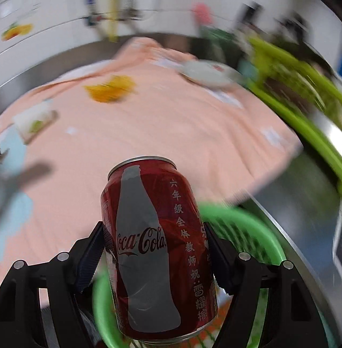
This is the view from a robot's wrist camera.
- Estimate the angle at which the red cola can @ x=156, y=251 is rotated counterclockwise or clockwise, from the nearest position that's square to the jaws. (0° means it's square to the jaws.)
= CCW by 16 degrees
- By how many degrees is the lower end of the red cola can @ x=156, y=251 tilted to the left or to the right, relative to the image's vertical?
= right by 13 degrees
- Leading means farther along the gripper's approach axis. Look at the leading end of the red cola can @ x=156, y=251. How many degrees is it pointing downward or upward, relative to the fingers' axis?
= up by 48 degrees
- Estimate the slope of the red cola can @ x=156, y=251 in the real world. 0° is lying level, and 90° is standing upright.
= 6 degrees
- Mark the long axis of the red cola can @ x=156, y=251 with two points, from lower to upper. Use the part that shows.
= x=178, y=342 and x=136, y=157
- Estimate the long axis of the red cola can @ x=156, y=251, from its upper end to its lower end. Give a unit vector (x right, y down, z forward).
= [0.26, 0.85, -0.46]
